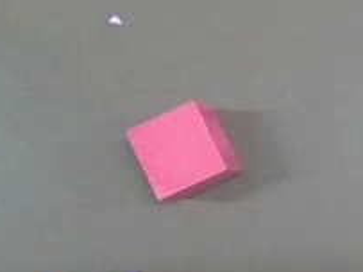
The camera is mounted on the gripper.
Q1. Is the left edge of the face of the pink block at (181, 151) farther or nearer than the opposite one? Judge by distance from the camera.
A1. farther

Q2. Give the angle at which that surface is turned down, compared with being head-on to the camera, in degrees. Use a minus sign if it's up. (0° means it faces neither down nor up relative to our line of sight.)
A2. -3

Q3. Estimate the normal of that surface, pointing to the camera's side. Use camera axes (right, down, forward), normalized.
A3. (-0.30, -0.07, -0.95)

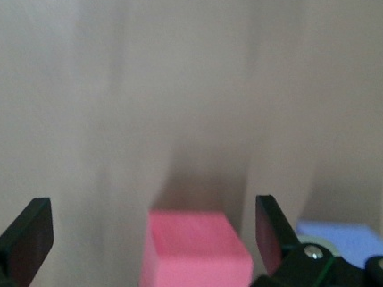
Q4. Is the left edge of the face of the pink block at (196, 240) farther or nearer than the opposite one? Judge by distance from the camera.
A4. nearer

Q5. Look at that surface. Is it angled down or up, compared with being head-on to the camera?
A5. up

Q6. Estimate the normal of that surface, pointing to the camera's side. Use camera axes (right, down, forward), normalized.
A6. (0.11, -0.97, -0.24)

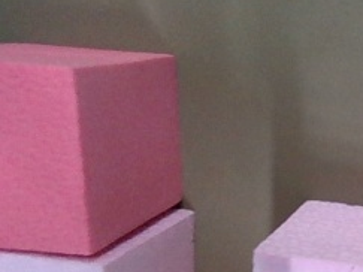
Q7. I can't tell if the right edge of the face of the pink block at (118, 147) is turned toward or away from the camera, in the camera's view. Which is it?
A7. away

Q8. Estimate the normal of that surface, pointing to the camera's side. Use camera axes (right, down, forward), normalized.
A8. (0.89, 0.04, -0.46)

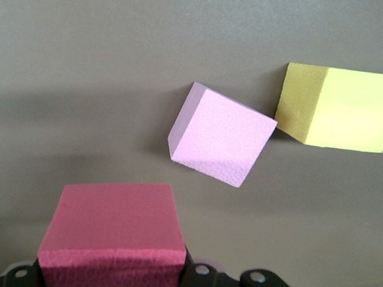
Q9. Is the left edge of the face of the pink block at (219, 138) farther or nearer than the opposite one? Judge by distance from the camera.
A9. nearer

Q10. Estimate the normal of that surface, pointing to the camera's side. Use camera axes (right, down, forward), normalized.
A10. (0.11, 0.31, -0.95)

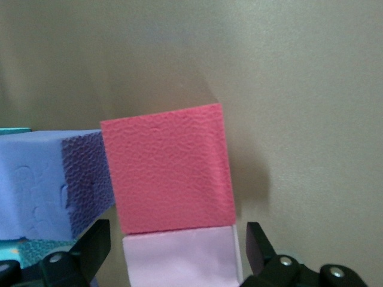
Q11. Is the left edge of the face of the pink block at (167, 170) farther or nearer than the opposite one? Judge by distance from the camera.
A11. farther

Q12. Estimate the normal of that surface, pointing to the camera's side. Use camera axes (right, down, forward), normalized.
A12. (-0.15, 0.12, -0.98)

